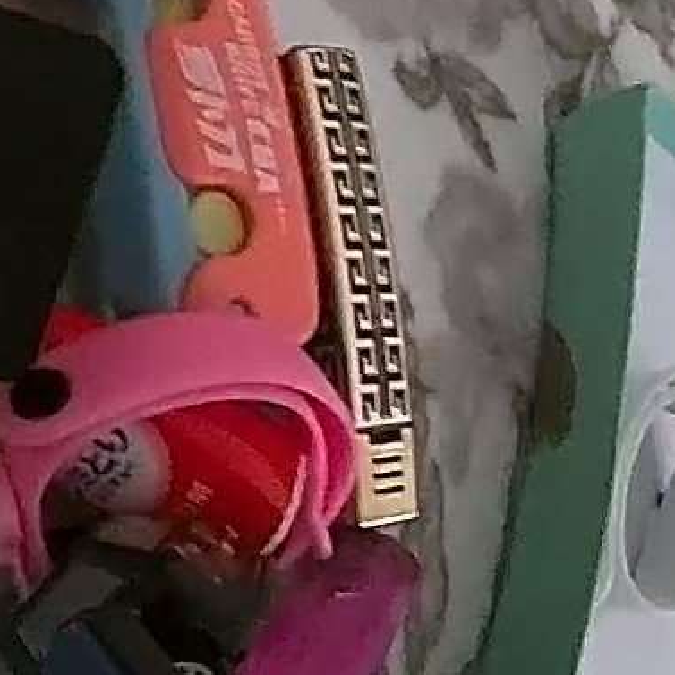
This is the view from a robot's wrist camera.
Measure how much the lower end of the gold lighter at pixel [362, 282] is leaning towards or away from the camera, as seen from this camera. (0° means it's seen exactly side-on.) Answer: 4° towards the camera.
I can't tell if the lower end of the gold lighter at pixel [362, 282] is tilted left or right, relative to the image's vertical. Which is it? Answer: Right.
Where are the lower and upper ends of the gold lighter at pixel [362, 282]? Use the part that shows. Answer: [391, 527] and [309, 42]
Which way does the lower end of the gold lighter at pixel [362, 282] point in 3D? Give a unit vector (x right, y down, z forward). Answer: x=0.16, y=0.99, z=-0.03
